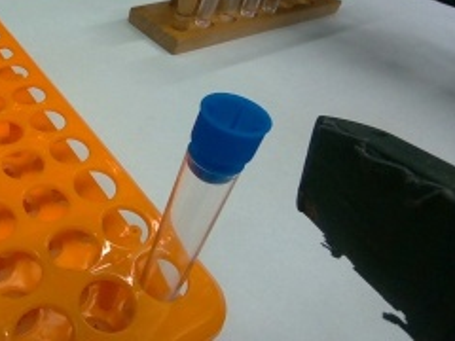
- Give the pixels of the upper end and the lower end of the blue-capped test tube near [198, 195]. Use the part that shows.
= [240, 96] and [154, 295]
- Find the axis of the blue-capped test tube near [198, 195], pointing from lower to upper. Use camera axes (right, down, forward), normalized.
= [0.33, -0.72, -0.61]
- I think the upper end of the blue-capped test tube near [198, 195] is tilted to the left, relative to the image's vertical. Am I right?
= no
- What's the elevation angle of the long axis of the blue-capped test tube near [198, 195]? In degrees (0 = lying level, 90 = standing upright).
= 87 degrees
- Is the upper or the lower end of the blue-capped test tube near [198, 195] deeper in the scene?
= lower
